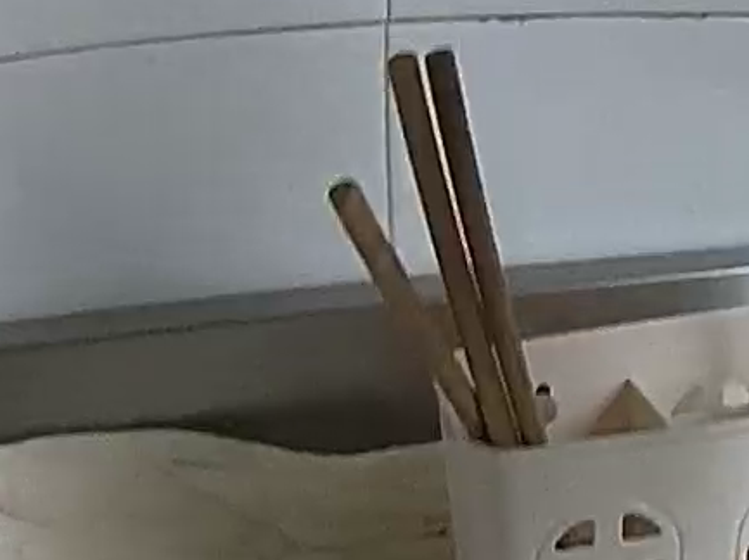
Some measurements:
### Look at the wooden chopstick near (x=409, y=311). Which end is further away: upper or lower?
lower

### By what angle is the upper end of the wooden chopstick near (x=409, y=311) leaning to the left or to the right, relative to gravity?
21° left

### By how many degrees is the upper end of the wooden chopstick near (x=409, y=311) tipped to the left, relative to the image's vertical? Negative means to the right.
30

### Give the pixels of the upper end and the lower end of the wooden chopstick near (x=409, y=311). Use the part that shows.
(x=338, y=181) and (x=485, y=438)

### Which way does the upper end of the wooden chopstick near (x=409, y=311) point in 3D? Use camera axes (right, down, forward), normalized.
[-0.41, -0.67, -0.62]

